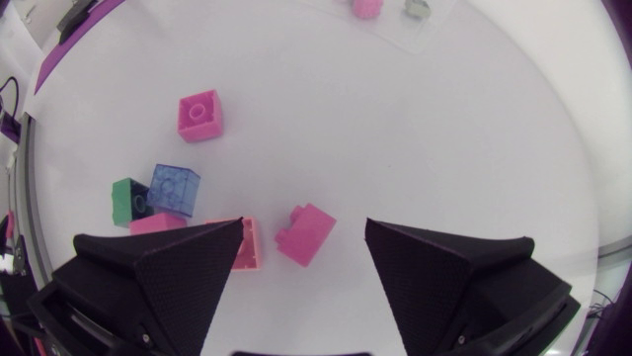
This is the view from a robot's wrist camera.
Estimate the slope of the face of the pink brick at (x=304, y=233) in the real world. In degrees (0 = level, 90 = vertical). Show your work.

Normal (right, down, forward): [0.09, -0.29, -0.95]
Up: [0.09, -0.29, -0.95]
Result: 1 degree

